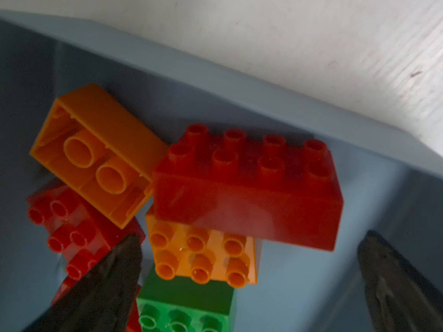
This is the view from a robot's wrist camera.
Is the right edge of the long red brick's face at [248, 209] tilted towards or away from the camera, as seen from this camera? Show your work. Normal (right, down, forward): [-0.24, 0.56, -0.80]
Result: towards
